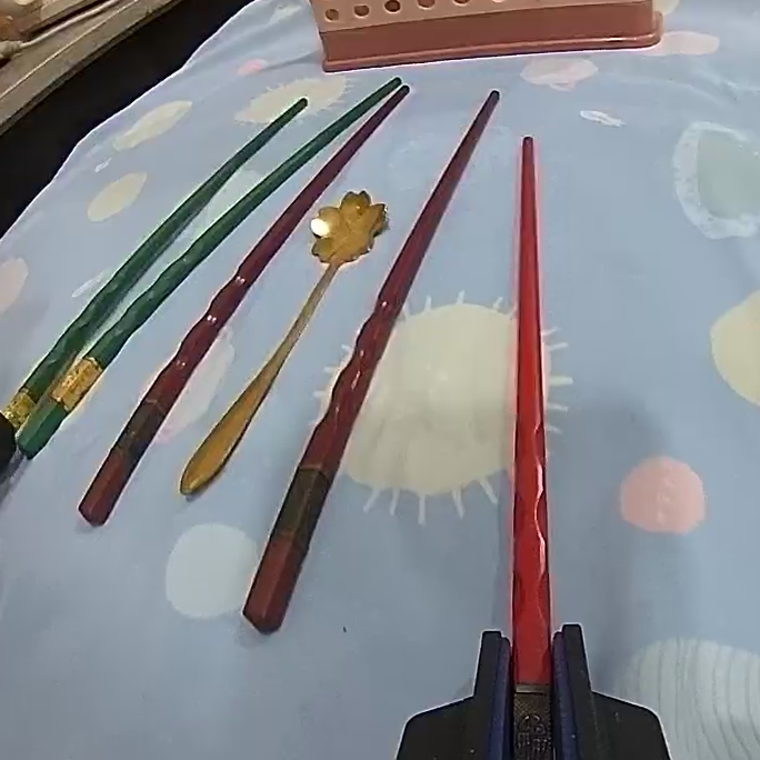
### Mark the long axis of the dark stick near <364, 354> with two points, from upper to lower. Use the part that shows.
<496, 90> and <256, 629>

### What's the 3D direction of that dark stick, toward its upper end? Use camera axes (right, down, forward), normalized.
x=0.30, y=-0.74, z=0.60

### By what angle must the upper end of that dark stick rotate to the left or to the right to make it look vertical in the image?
turn it left by 24 degrees

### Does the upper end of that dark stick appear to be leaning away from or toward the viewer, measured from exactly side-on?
away

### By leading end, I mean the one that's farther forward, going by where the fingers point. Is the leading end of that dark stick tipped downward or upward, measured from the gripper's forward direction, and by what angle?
up by 42 degrees

